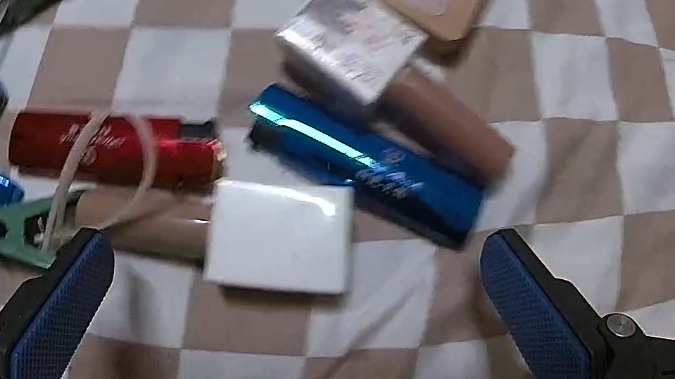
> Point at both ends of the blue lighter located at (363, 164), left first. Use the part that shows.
(249, 105) and (476, 222)
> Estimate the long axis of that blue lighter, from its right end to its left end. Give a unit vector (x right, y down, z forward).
[-0.88, -0.47, 0.03]
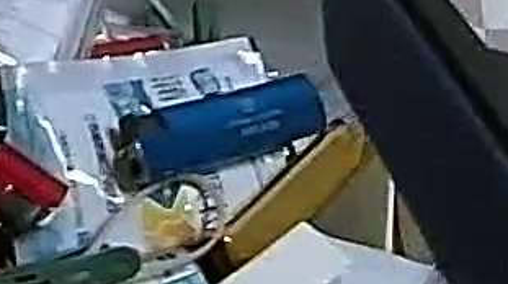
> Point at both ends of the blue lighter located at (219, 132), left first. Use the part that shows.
(115, 161) and (322, 98)
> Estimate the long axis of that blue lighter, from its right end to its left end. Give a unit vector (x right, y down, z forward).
[-0.70, 0.22, -0.68]
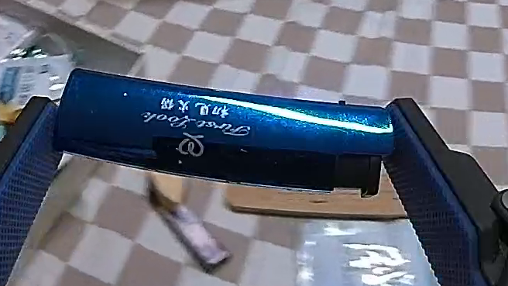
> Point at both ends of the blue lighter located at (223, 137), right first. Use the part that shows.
(391, 156) and (58, 103)
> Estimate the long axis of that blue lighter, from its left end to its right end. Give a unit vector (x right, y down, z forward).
[0.99, 0.15, 0.06]
